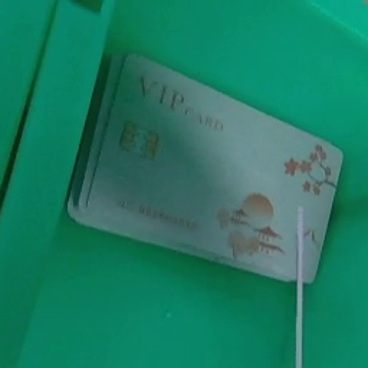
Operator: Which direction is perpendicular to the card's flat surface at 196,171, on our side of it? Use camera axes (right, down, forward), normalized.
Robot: (0.30, -0.17, -0.94)
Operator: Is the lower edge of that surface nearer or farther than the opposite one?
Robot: Nearer
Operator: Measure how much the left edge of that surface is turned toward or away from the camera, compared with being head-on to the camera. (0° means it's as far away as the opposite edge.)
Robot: 19° toward
